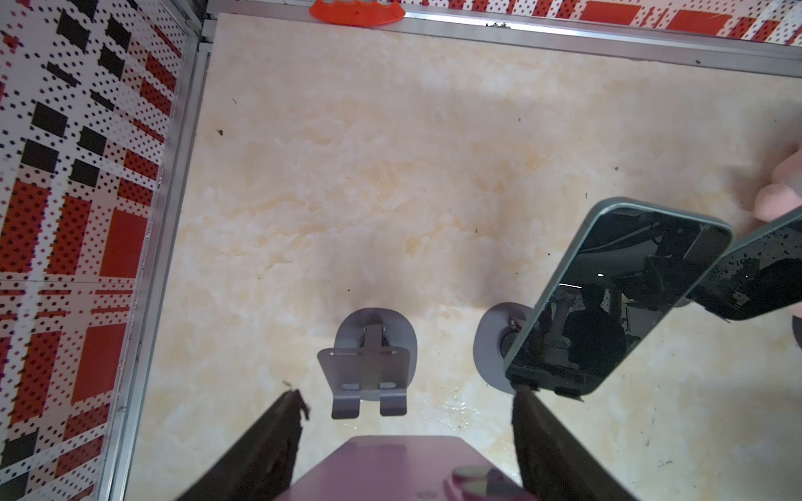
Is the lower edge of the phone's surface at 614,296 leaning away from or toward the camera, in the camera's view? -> away from the camera
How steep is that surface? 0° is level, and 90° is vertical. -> 44°
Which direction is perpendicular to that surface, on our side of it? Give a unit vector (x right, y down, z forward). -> x=-0.13, y=0.58, z=-0.81
